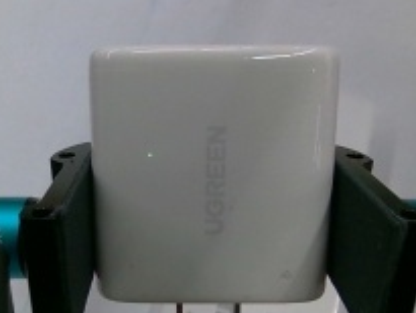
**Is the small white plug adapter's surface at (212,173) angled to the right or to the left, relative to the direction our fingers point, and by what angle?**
left by 2 degrees

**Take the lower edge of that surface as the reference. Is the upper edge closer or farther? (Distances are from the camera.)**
closer

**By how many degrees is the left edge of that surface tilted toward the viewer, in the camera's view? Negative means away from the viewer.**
4

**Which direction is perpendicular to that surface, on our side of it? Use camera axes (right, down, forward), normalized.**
(0.06, 0.11, -0.99)

